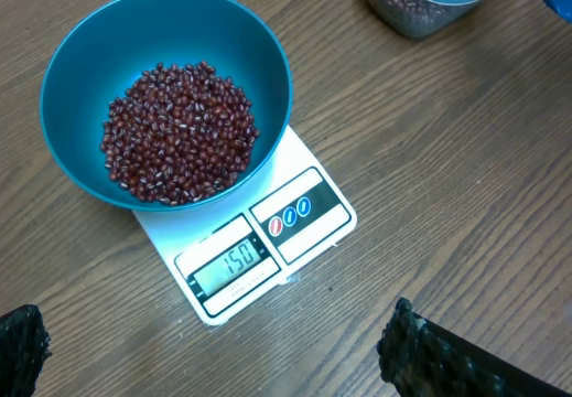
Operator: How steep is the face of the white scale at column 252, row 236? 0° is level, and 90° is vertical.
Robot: 6°
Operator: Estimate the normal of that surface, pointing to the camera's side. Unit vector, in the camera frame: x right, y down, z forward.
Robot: (0.18, -0.21, -0.96)
